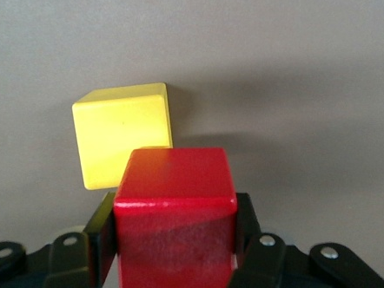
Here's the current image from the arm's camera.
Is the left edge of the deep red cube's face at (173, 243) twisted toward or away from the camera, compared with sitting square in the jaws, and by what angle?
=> 2° toward the camera
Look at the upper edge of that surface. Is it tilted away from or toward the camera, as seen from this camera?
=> toward the camera
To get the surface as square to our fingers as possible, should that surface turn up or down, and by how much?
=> turn it 6° up
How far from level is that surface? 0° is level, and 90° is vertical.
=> 3°
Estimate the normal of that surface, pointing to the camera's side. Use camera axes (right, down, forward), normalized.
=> [0.03, 0.36, -0.93]
